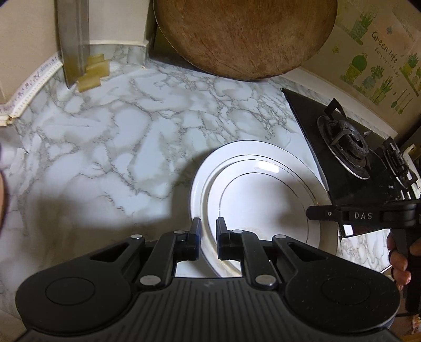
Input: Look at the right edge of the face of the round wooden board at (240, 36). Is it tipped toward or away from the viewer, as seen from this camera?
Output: away
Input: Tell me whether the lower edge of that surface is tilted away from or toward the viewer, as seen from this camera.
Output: away
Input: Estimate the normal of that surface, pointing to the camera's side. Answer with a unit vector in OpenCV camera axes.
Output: (0.11, 0.86, -0.50)
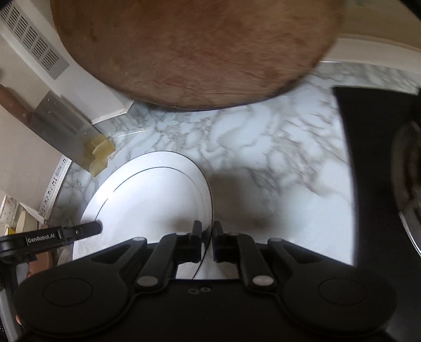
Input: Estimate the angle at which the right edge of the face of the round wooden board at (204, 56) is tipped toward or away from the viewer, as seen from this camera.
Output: 9 degrees toward
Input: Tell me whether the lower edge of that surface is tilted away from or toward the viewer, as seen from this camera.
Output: away
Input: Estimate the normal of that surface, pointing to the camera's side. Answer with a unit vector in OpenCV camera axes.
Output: (-0.12, 0.89, -0.43)
